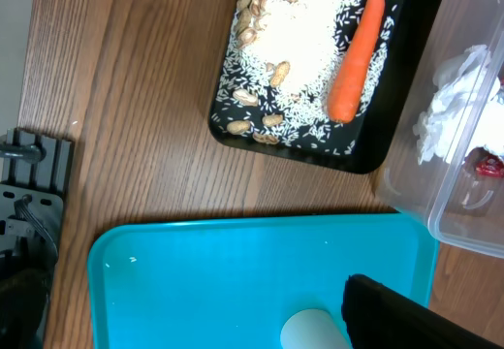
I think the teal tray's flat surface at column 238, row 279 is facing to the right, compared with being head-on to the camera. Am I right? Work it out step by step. Normal (right, down, forward): (0.26, 0.22, -0.94)
Result: yes
